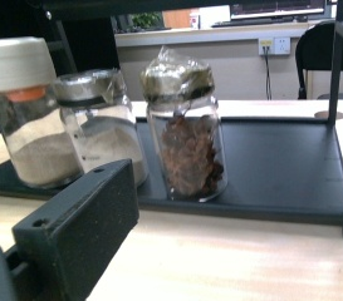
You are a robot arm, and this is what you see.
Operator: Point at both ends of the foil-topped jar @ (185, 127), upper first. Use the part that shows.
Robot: (172, 47) and (198, 202)
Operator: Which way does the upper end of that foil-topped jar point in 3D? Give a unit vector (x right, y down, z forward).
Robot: [-0.17, -0.90, -0.40]
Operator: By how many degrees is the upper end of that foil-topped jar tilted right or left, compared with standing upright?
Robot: 0°
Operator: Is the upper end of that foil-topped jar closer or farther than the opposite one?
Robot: closer
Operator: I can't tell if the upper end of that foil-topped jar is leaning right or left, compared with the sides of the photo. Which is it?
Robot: left
